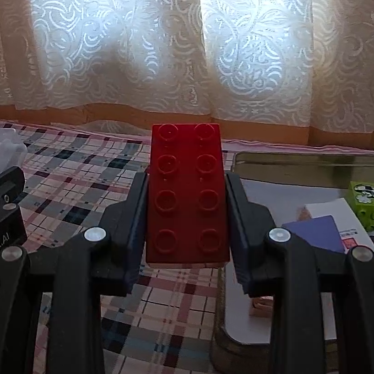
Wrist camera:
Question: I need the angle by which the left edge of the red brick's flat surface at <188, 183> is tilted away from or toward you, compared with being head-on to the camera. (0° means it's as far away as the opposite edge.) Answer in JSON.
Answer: {"direction": "none", "degrees": 0}

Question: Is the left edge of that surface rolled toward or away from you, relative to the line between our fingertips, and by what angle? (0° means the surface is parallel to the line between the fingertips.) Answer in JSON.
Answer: {"direction": "away", "degrees": 1}

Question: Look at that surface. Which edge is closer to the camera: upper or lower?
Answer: The lower edge.

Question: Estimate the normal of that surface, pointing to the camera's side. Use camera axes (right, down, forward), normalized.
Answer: [0.00, -0.39, -0.92]

